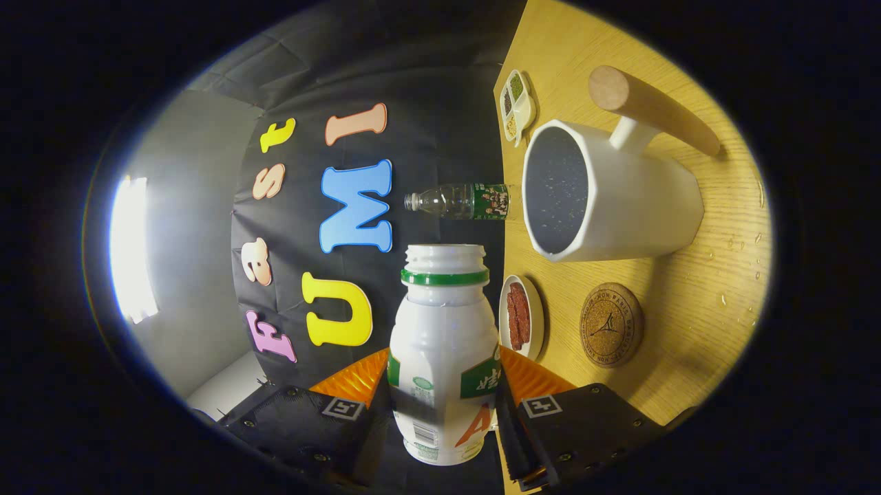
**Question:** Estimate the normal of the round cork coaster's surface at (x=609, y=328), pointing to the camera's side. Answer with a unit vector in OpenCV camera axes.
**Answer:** [-1.00, -0.01, 0.01]

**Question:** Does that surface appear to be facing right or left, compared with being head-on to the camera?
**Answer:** Left.

